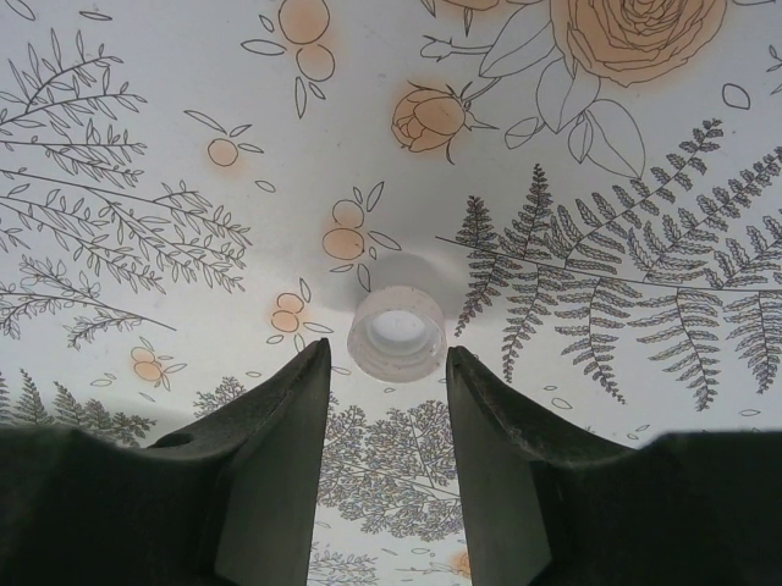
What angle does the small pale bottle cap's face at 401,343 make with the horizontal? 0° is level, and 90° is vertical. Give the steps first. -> Normal (right, down, forward): [0.11, 0.03, -0.99]
Up: [-0.07, 0.52, -0.85]
Result: 31 degrees
